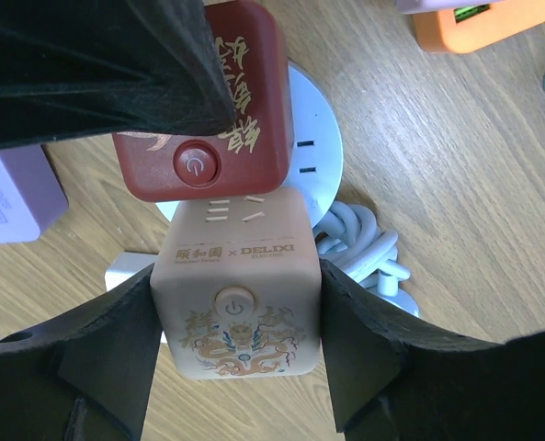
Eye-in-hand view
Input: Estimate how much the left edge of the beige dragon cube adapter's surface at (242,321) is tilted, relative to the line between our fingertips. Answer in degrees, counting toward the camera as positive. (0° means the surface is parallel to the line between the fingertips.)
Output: -2
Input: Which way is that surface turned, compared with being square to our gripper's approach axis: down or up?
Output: up
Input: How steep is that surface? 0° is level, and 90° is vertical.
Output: 5°
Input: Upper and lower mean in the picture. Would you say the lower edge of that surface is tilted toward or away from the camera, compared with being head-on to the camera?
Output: away from the camera
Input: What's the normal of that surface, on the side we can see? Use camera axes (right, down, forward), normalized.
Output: (0.02, 0.50, -0.87)
